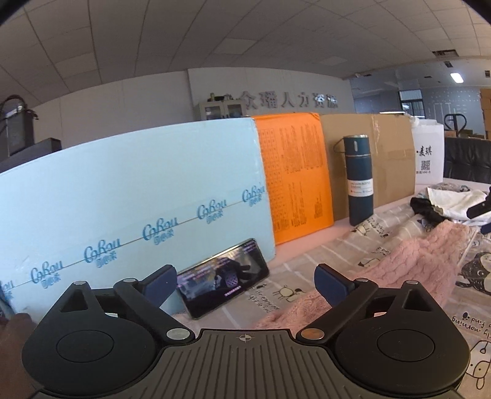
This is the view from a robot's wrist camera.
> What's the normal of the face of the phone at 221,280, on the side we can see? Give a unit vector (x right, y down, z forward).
x=0.50, y=-0.36, z=-0.79
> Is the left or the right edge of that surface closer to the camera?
Left.
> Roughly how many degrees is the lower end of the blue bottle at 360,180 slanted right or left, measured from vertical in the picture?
Right by 3 degrees.
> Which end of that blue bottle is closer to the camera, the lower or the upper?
Upper.
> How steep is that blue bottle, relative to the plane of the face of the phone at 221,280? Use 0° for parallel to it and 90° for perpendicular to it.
27 degrees.
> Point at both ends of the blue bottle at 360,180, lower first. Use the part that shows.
361,225 and 356,134
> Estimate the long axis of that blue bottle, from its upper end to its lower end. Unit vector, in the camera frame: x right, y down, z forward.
x=0.16, y=0.96, z=0.24
